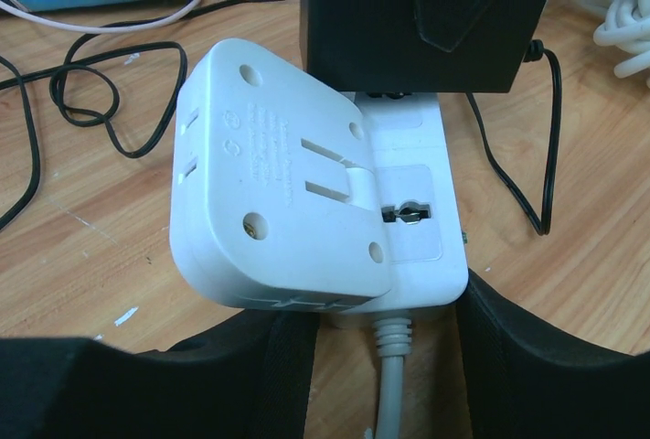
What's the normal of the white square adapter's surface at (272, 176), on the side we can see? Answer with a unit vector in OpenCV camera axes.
x=0.64, y=-0.40, z=-0.65
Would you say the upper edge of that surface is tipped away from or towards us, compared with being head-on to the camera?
away
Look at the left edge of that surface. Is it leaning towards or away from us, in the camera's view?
towards
